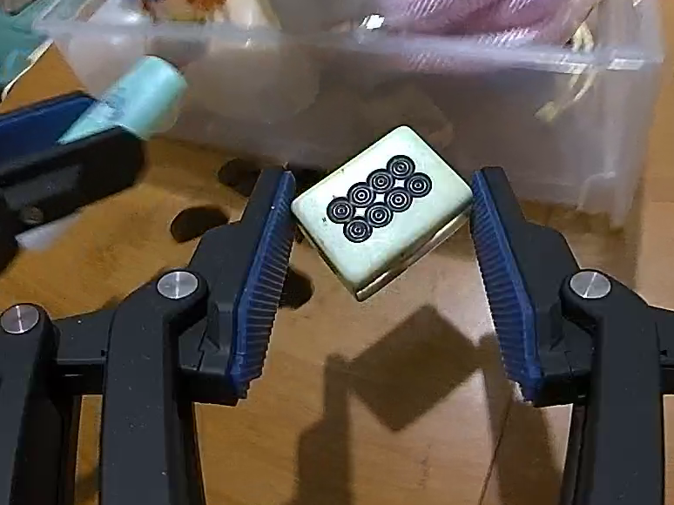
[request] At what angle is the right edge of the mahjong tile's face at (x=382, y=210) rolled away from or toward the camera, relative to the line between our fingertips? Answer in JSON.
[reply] {"direction": "toward", "degrees": 4}
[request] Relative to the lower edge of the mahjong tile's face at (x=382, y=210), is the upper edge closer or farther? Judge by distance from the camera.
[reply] farther
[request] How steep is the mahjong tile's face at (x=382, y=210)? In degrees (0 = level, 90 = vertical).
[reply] 16°
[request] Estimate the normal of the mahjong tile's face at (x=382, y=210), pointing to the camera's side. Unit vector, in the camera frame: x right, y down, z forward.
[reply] x=-0.13, y=-0.27, z=-0.96
